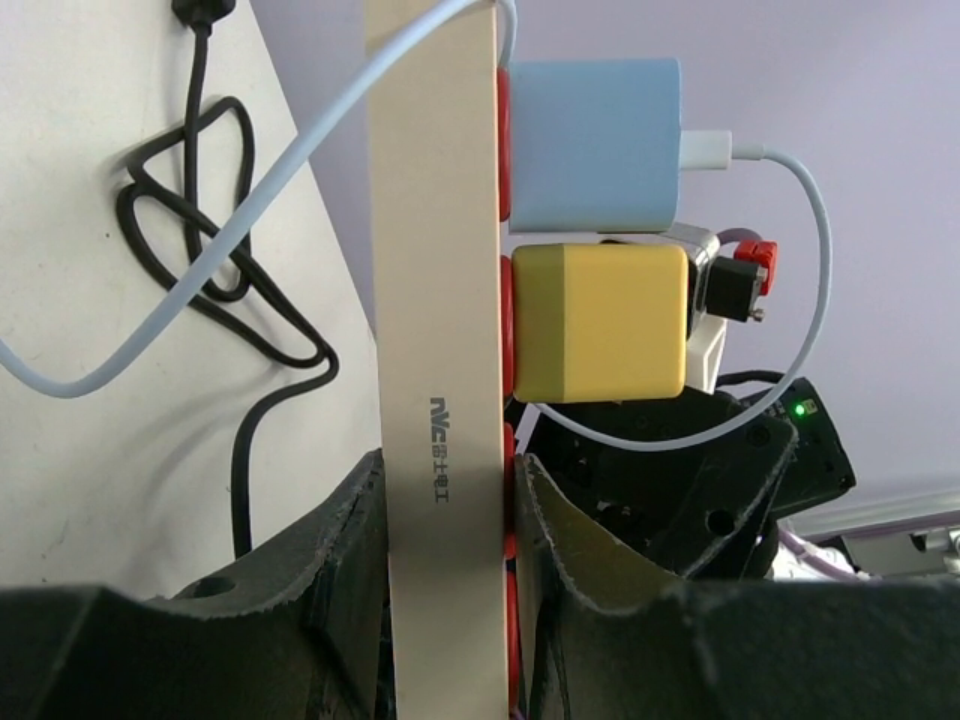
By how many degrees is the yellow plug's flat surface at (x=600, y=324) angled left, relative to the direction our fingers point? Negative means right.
2
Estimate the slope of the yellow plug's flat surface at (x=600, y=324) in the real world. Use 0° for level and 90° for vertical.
84°.
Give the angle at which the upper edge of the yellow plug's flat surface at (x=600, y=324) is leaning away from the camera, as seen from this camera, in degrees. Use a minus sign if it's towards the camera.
-1
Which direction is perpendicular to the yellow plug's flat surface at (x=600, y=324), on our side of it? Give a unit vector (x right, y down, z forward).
(-0.03, 0.08, -1.00)
